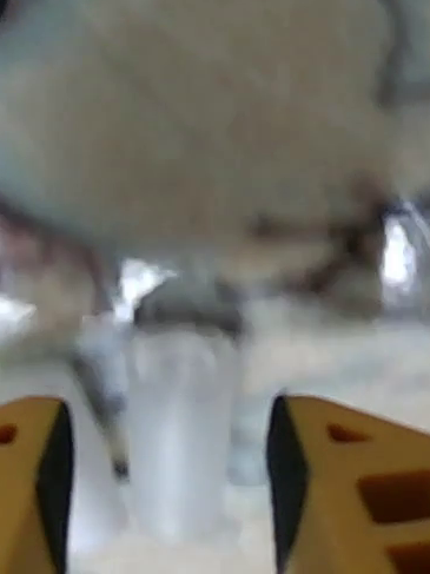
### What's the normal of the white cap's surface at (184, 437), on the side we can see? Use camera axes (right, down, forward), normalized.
x=0.00, y=0.57, z=-0.82

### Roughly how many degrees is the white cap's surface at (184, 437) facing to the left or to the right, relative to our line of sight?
To the left by 3 deg.

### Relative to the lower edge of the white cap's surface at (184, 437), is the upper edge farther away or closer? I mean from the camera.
Closer.

